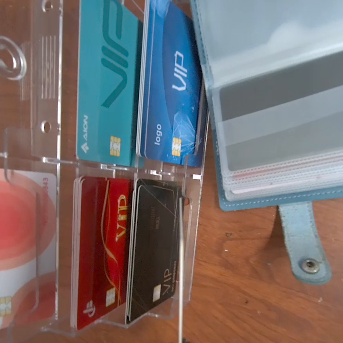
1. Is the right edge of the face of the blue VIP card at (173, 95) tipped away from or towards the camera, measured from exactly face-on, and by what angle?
42 degrees away from the camera.
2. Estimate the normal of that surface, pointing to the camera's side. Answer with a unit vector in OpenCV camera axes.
x=0.66, y=0.06, z=-0.75
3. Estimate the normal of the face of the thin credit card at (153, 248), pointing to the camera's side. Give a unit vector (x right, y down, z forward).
x=0.79, y=0.05, z=-0.61
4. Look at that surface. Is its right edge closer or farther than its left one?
Farther.
